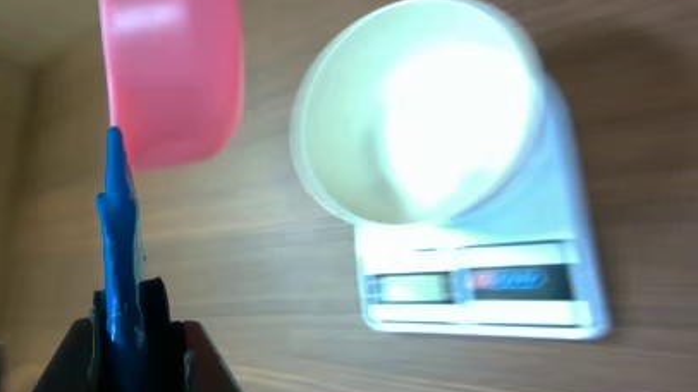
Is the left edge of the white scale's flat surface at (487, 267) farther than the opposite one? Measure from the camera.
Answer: yes
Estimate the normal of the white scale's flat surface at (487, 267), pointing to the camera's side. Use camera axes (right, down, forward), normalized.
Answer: (-0.50, -0.08, -0.86)
